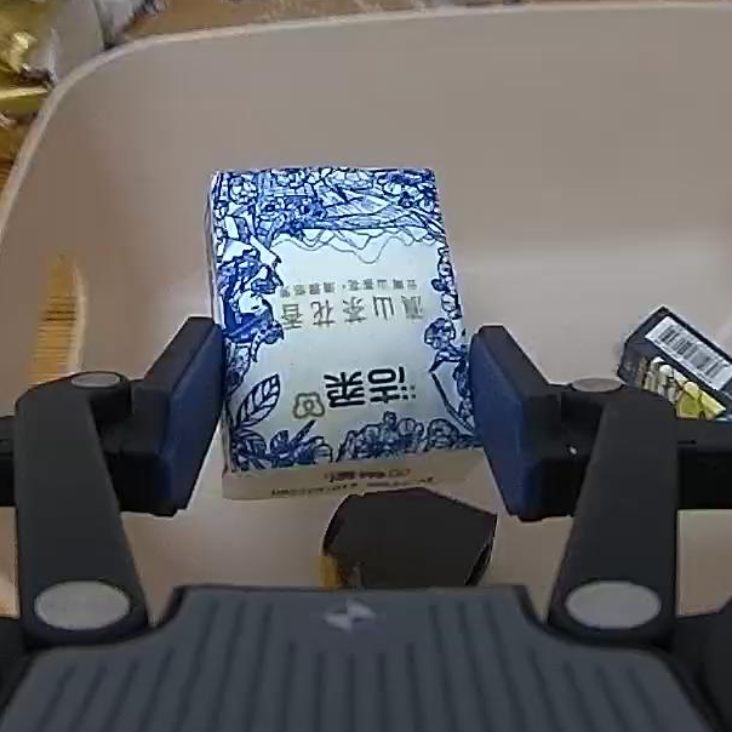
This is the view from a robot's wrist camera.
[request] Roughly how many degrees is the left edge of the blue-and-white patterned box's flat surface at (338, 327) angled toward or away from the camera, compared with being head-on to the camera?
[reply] 5° toward the camera
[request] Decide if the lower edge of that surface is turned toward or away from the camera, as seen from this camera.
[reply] toward the camera
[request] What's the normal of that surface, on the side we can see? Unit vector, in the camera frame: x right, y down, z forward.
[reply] [0.11, -0.33, -0.94]
